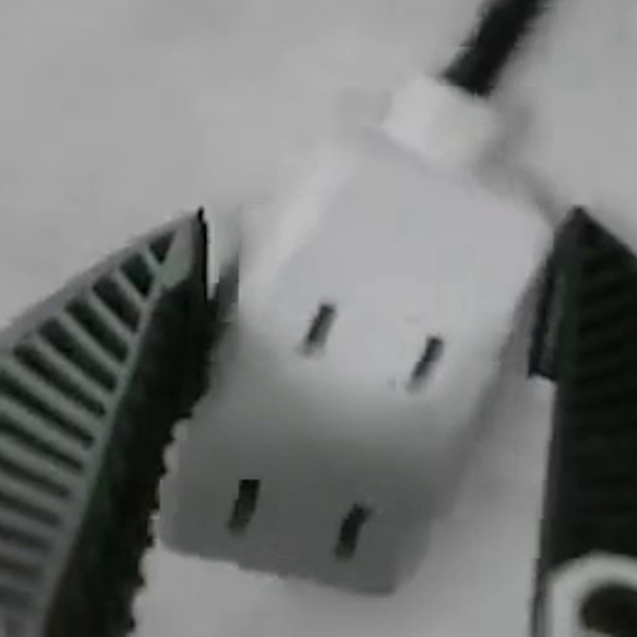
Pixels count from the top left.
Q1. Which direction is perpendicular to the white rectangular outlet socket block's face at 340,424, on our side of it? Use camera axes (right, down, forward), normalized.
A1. [0.07, 0.50, -0.86]

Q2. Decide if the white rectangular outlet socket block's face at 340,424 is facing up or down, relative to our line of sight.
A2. down

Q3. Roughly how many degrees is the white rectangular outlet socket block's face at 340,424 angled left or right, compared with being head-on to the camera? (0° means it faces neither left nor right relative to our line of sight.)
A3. right by 6 degrees

